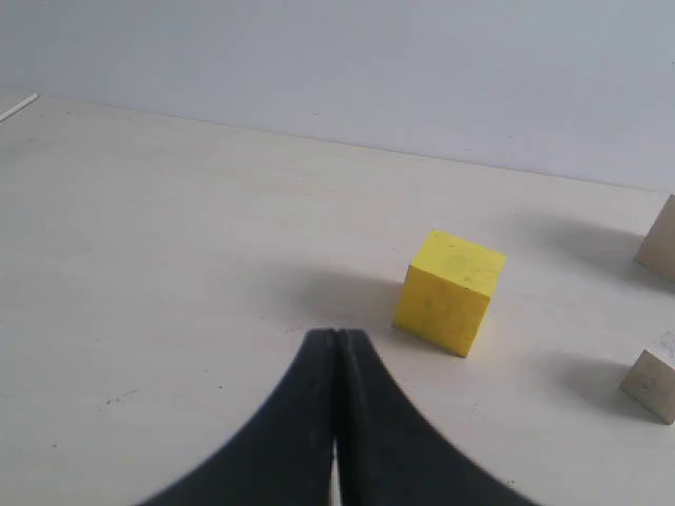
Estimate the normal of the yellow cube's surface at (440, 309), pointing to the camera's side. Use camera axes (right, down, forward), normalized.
[-0.42, 0.52, -0.74]
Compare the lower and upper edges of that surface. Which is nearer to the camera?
The upper edge
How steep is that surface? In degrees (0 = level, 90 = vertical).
87 deg
